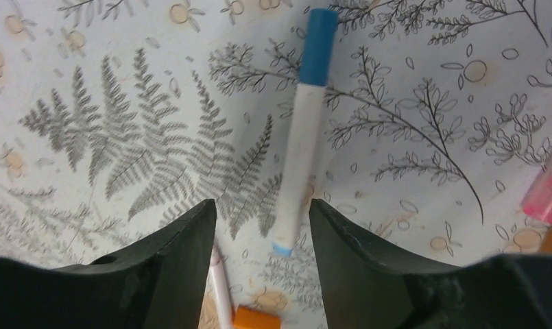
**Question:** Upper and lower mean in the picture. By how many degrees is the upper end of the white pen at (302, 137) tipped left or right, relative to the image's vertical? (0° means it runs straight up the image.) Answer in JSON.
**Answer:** {"direction": "right", "degrees": 9}

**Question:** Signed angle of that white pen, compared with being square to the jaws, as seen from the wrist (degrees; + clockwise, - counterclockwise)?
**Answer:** 6

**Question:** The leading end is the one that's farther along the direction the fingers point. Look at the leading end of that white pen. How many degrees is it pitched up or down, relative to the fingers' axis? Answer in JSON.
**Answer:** {"direction": "up", "degrees": 68}

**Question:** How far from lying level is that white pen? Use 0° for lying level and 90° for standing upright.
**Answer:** 6 degrees

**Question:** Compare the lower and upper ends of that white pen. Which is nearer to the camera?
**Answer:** upper

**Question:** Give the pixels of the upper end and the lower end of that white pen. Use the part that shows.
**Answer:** (323, 9) and (282, 255)

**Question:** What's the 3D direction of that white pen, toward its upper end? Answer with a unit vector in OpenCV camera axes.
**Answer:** [0.11, -0.88, -0.46]

